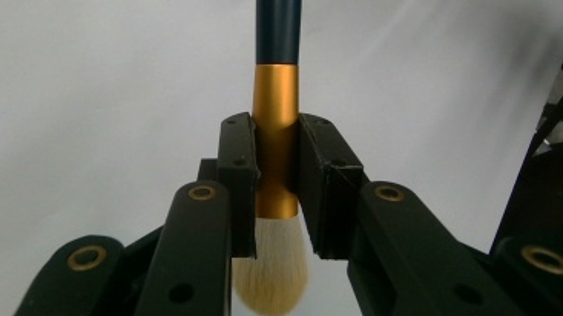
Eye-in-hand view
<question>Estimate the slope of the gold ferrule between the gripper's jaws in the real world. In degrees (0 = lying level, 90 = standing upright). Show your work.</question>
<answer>Ends: lower column 279, row 218; upper column 275, row 64
Axis, upper to lower (right, down, forward): [0.02, 0.97, 0.24]
Up: [0.39, -0.19, -0.90]
Result: 23 deg</answer>
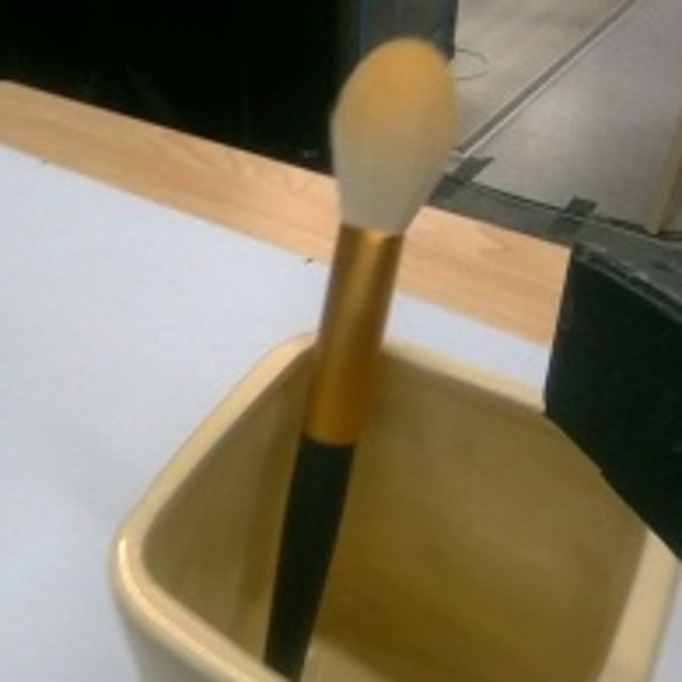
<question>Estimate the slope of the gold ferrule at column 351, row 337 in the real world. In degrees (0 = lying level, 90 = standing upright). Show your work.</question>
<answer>Ends: upper column 370, row 229; lower column 333, row 444
Axis, lower to upper (right, down, forward): [0.16, -0.95, -0.28]
Up: [0.02, -0.74, -0.68]
Result: 63 deg</answer>
